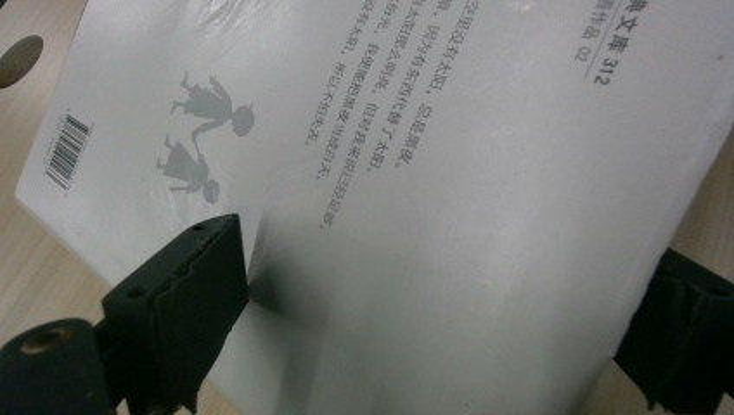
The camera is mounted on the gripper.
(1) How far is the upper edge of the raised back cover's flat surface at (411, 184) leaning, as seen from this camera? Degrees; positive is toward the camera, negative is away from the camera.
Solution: -11
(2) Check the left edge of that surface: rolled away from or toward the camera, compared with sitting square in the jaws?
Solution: away
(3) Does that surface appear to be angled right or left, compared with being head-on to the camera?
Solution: left
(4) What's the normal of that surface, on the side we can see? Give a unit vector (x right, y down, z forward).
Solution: (-0.46, -0.12, -0.88)
